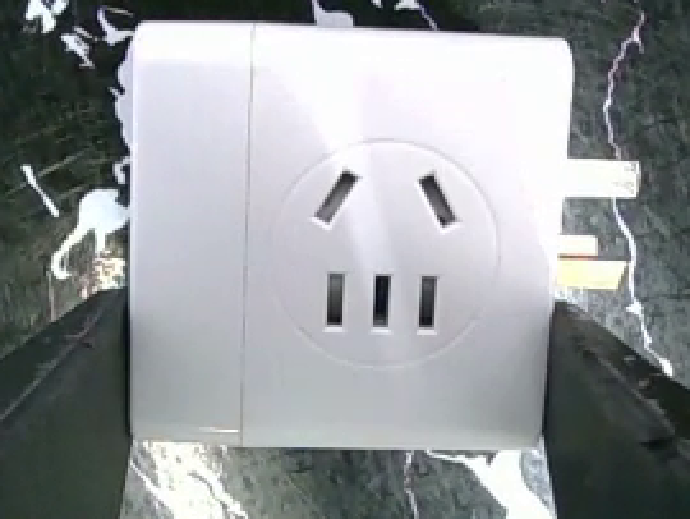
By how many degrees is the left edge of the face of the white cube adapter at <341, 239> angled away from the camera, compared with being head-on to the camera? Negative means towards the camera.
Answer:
-2
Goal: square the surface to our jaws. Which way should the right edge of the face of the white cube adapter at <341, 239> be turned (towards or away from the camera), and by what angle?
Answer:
turn it towards the camera by 3 degrees
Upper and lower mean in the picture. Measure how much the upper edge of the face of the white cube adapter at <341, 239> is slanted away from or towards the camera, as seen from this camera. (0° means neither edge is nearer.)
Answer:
towards the camera by 12 degrees
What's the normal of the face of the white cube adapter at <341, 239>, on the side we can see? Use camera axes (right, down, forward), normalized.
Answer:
(0.04, 0.22, -0.97)
